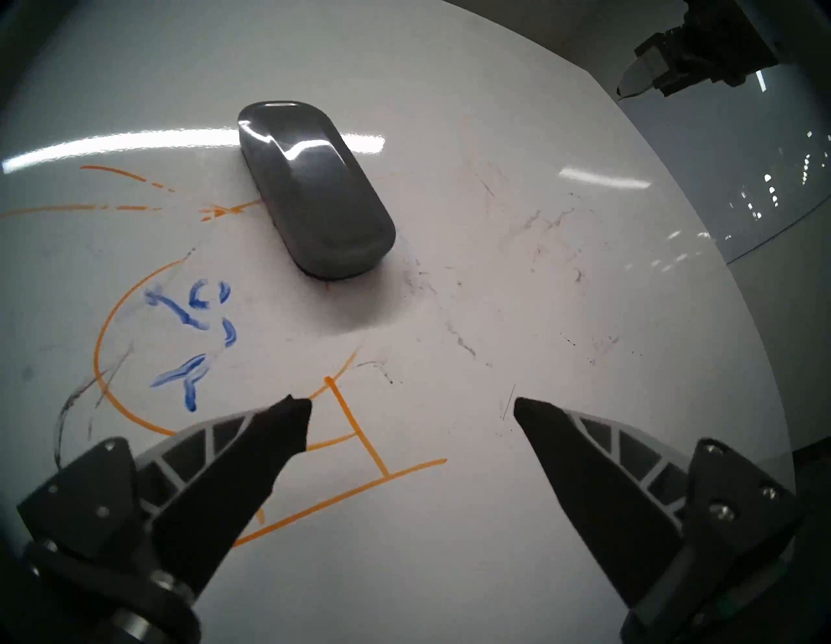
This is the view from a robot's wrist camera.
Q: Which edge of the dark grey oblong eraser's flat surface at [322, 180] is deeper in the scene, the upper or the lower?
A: the upper edge
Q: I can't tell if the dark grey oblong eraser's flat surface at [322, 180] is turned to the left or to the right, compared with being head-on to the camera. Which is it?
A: to the right
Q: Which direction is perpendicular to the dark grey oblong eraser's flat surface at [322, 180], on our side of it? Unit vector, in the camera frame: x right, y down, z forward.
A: x=0.39, y=-0.37, z=-0.84
